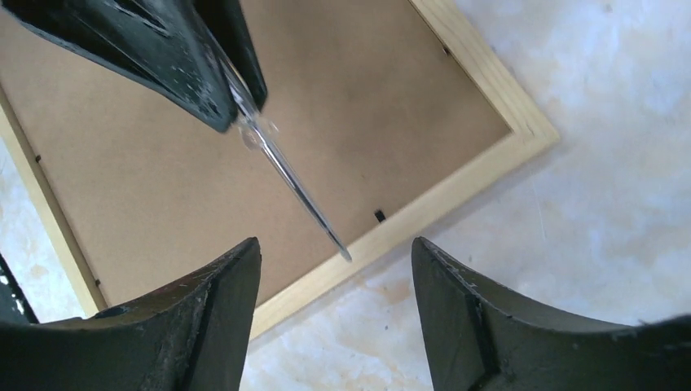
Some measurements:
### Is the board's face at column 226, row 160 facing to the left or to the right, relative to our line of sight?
to the left

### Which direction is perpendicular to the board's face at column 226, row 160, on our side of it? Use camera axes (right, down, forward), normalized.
[-0.32, 0.00, -0.95]

